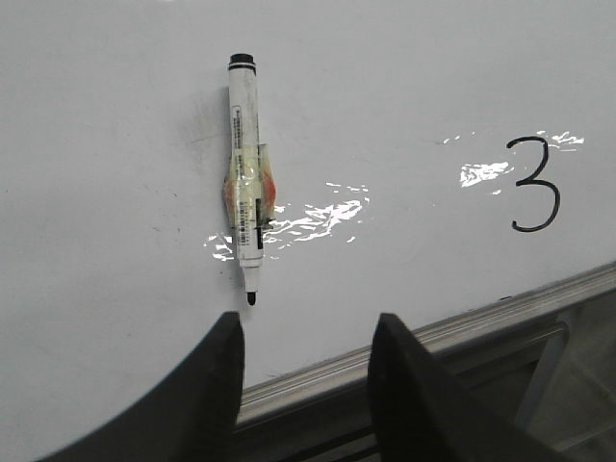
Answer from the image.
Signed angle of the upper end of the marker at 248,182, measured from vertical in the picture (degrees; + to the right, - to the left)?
-2
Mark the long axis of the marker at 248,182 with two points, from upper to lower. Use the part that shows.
243,54 and 251,304
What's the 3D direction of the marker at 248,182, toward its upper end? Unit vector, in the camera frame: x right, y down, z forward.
x=-0.03, y=-1.00, z=-0.07
